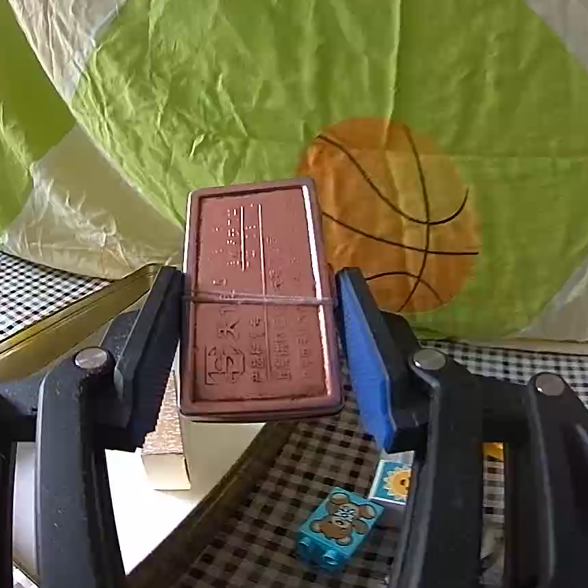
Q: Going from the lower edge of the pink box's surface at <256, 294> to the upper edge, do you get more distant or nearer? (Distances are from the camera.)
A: more distant
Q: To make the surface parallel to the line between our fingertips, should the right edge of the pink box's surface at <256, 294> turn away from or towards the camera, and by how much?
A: turn it 6 degrees away from the camera
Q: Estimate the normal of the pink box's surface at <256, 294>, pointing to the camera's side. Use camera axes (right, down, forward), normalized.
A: [-0.03, -0.38, -0.93]
